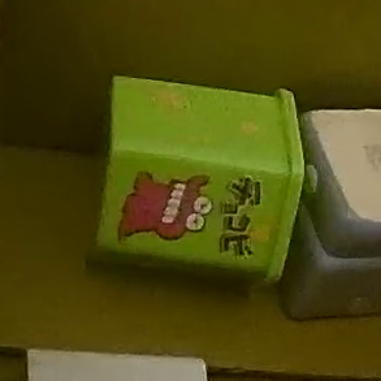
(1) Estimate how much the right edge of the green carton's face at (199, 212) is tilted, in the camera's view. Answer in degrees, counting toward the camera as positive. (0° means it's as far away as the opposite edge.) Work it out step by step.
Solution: Normal (right, down, forward): (0.11, 0.34, -0.94)
Result: -7
